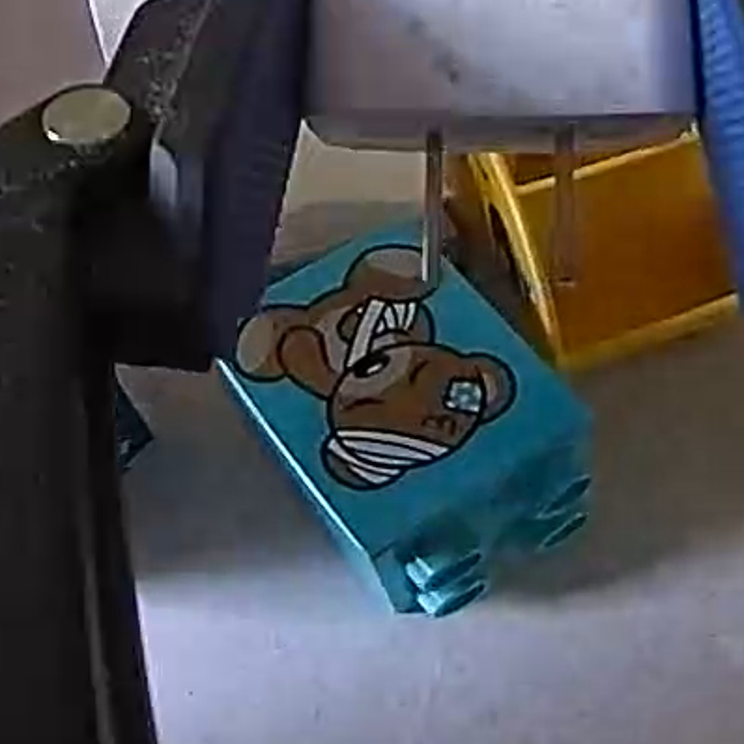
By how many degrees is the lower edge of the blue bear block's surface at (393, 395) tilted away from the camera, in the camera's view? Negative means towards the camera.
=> -25
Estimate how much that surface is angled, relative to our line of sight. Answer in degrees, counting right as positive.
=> -5
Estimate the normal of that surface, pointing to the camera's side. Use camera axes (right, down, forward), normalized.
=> x=-0.10, y=-0.43, z=-0.90
